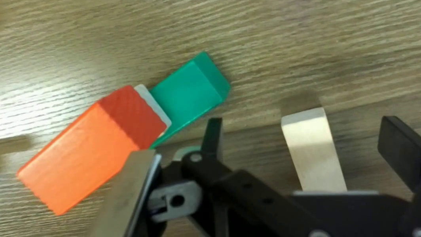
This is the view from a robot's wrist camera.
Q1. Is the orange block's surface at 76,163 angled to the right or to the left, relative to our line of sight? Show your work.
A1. Normal (right, down, forward): x=-0.21, y=0.37, z=-0.91
Result: To the left.

